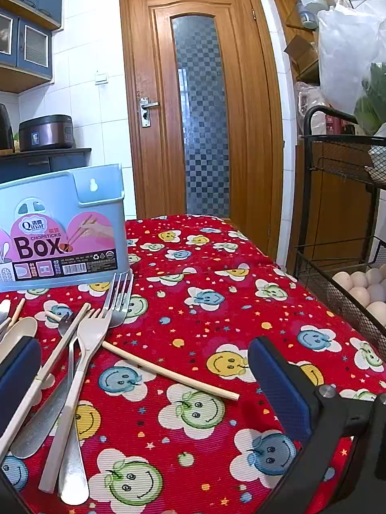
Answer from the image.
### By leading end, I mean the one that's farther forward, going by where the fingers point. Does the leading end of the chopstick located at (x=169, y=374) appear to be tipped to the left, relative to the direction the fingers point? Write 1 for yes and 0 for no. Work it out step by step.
Ends: left (x=102, y=344); right (x=238, y=399)
Axis, right to left (right, down, forward): (-0.90, -0.14, 0.41)
Fingers: (-0.19, -0.22, 0.96)
Result: 1

